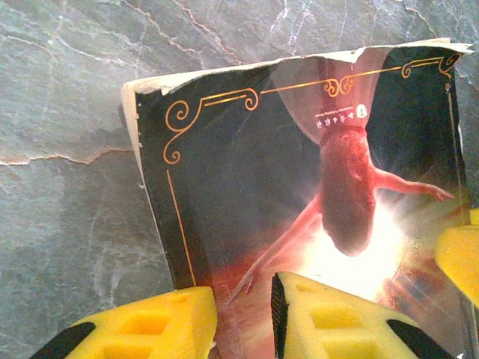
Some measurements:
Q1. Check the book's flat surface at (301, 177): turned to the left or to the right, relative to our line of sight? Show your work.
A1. Normal (right, down, forward): x=0.40, y=0.09, z=-0.91
Result: right

